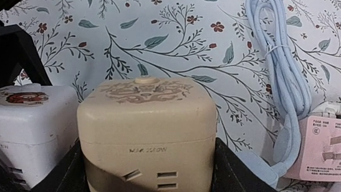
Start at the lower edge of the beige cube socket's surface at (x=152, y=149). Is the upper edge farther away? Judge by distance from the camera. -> no
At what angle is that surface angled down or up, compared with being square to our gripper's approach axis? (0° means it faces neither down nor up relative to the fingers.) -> up by 26°
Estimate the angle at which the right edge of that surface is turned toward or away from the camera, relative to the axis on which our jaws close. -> away by 1°
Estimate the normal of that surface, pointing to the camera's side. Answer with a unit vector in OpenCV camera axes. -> x=0.12, y=0.24, z=-0.96
